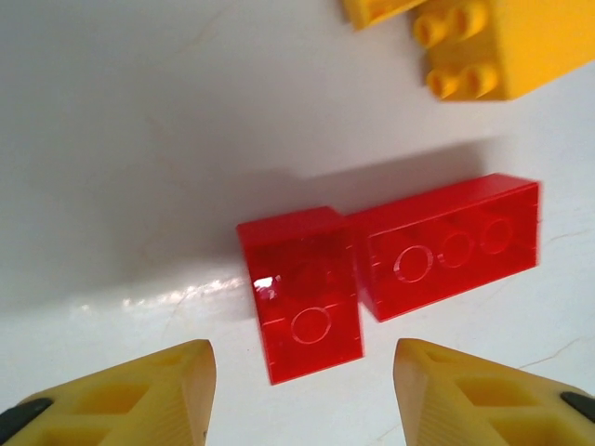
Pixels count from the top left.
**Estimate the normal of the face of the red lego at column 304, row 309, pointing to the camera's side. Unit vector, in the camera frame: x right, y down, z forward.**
(0.21, 0.26, -0.94)

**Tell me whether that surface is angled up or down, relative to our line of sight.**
Down.

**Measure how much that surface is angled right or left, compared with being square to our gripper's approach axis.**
Right by 13 deg.

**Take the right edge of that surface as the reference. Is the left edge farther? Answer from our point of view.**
Nope.

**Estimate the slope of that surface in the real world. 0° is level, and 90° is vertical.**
4 deg.

